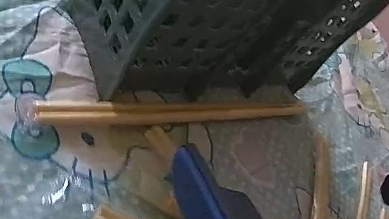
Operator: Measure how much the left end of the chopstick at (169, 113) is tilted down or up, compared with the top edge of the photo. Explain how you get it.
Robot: Ends: left (33, 113); right (304, 109)
Result: 1 deg down
